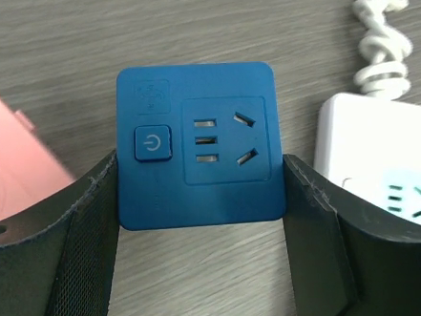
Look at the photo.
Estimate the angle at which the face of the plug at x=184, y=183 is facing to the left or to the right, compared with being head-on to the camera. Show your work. Normal (right, down, forward): [0.07, -0.15, -0.99]
Result: 0°
